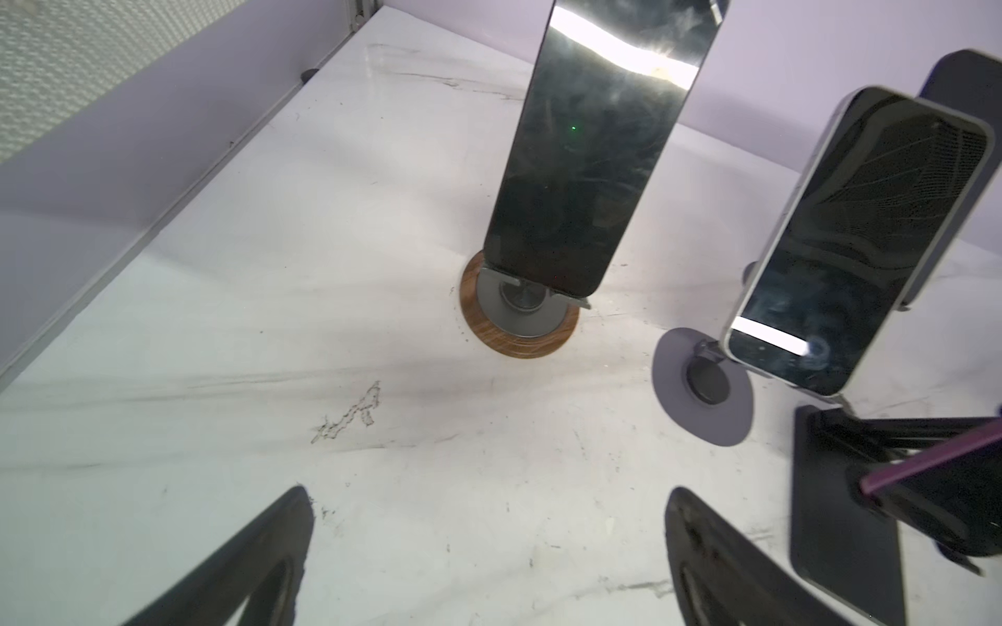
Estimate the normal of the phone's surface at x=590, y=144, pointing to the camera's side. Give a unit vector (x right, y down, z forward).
[-0.08, 0.45, -0.89]
